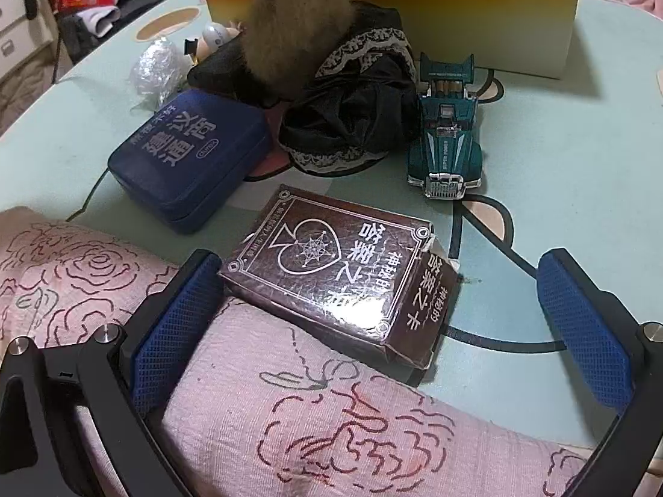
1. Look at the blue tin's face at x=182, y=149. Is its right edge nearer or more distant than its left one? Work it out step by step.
Normal (right, down, forward): x=-0.15, y=-0.49, z=-0.86
Result: nearer
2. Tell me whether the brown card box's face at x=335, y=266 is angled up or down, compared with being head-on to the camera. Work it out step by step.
Normal (right, down, forward): x=-0.21, y=-0.50, z=-0.84
Result: up
